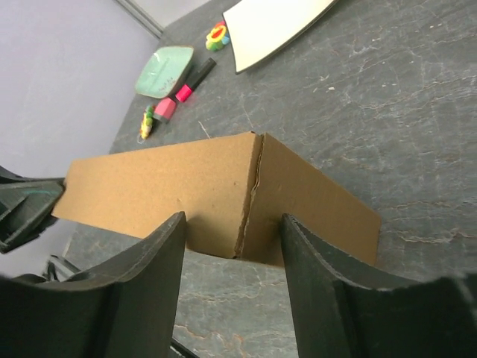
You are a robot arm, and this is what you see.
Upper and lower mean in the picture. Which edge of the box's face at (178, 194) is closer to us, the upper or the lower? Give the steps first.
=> Normal (right, down, forward): (-0.64, -0.30, -0.70)
Result: The lower edge.
